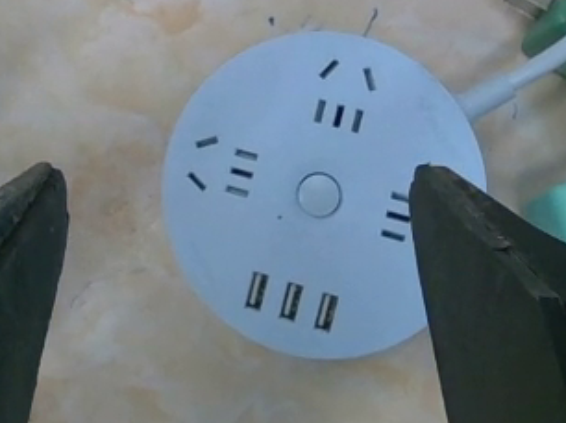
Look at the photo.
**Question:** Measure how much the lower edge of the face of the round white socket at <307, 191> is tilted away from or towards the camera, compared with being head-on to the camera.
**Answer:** away by 7°

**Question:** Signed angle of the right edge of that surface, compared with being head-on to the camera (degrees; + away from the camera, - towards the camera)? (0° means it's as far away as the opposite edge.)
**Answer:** -8

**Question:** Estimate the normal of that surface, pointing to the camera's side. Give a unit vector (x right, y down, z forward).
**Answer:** (-0.16, 0.14, -0.98)

